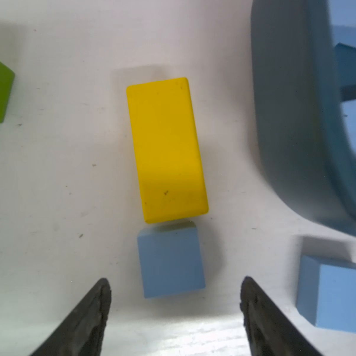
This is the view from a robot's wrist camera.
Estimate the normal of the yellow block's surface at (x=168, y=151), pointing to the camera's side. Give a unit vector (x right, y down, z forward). x=0.01, y=-0.07, z=-1.00
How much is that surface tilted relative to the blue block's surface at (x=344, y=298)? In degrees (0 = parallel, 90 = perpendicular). 1 deg.
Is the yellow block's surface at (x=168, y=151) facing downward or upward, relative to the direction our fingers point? Upward.
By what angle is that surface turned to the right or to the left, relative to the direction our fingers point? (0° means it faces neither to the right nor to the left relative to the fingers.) 0 deg.
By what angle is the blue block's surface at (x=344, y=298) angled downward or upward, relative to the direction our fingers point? 30 deg upward.
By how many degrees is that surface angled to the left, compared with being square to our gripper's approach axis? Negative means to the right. -1
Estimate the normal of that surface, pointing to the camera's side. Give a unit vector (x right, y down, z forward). x=0.02, y=-0.05, z=-1.00
